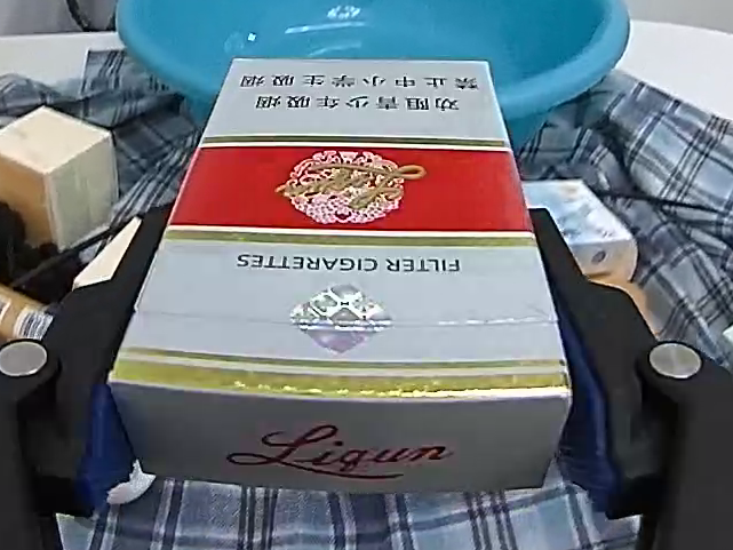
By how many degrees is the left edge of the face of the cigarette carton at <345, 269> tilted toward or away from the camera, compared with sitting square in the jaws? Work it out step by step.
Normal (right, down, forward): x=0.01, y=-0.69, z=-0.73
Line between the fingertips: x=1.00, y=0.00, z=0.04
Result: away from the camera by 1 degree

